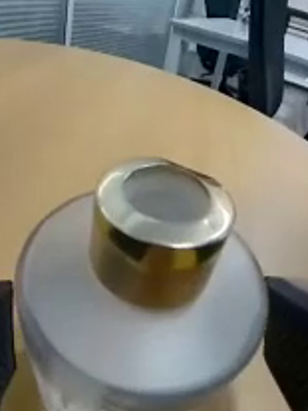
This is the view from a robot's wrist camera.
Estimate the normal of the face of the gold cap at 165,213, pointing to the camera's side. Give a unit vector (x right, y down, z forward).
(0.18, -0.59, -0.79)
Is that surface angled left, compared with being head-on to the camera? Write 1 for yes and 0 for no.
0
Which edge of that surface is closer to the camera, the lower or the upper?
the lower edge
